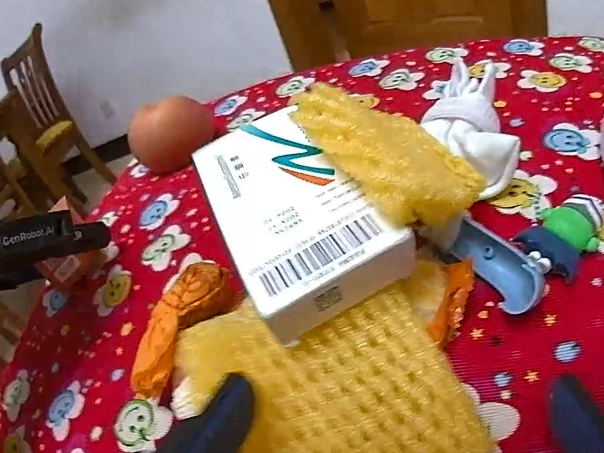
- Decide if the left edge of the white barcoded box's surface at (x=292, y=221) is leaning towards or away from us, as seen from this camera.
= away from us
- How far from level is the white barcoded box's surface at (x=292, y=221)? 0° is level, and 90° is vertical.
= 15 degrees
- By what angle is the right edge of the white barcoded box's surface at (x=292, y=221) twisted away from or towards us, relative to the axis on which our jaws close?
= 4 degrees away from us
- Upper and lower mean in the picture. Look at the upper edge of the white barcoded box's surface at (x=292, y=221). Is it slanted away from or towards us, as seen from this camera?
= away from us
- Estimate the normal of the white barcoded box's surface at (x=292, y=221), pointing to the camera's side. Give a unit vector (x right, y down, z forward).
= [-0.12, -0.70, -0.70]
